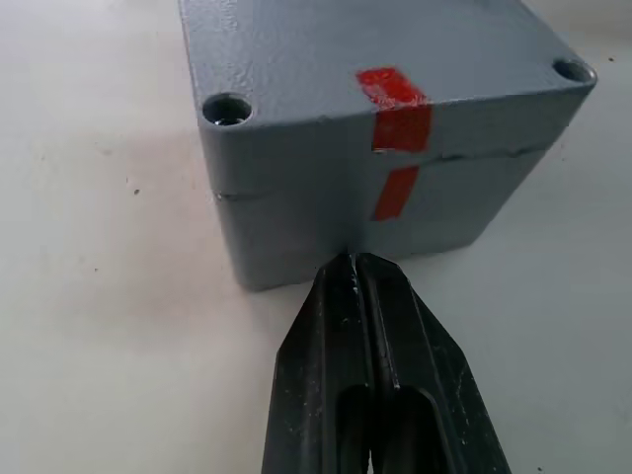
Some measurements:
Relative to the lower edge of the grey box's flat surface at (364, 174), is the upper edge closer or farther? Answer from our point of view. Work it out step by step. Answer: Normal (right, down, forward): (0.22, 0.81, -0.55)
Result: Closer.
